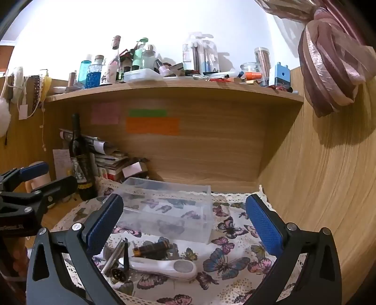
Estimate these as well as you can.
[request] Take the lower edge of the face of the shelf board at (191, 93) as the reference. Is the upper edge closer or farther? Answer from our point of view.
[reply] closer
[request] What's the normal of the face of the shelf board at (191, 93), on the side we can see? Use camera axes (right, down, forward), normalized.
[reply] (-0.04, 0.97, 0.24)
